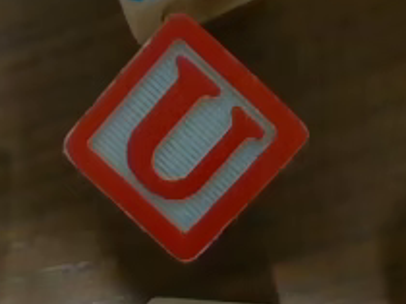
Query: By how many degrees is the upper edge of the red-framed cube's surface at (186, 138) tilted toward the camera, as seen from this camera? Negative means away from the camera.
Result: -6
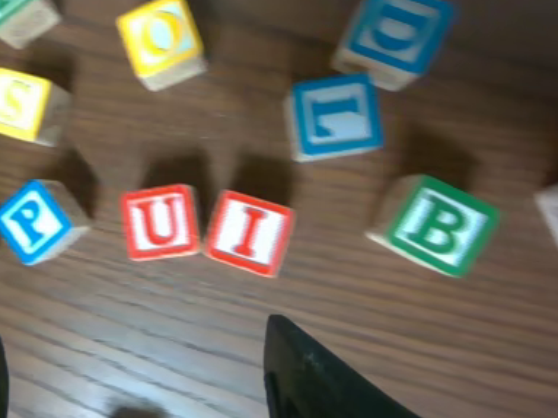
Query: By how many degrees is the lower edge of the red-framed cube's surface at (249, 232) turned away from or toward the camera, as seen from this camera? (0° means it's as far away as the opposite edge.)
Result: 4 deg away.
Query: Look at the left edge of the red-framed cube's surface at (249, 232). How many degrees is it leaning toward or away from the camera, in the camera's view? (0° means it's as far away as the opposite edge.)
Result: 0 deg.
